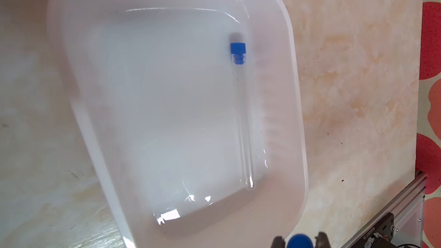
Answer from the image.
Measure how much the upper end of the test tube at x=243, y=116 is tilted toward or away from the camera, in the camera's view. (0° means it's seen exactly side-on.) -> 13 degrees toward
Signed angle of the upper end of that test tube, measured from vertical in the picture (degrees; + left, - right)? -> 5
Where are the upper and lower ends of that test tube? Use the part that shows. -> x=236, y=42 and x=249, y=189
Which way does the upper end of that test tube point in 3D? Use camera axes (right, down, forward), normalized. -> x=-0.11, y=-0.97, z=-0.22
